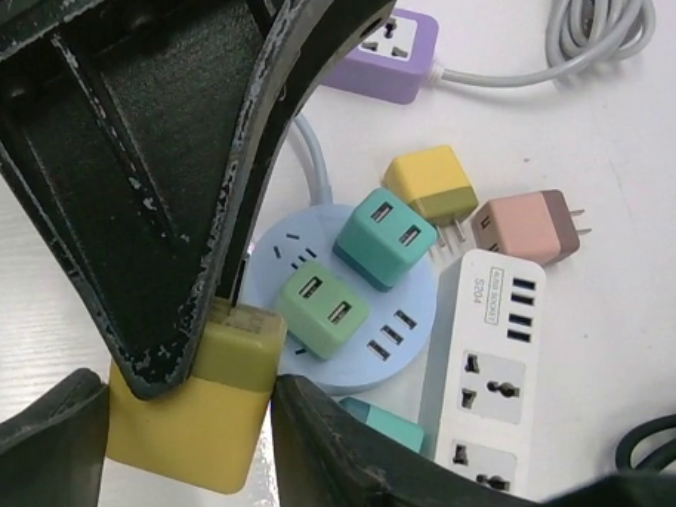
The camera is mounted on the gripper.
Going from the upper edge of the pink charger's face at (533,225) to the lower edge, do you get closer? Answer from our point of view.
Yes.
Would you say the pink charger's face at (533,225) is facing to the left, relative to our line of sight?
No.
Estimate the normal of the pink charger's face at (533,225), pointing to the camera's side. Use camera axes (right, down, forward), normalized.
[0.20, -0.37, -0.90]
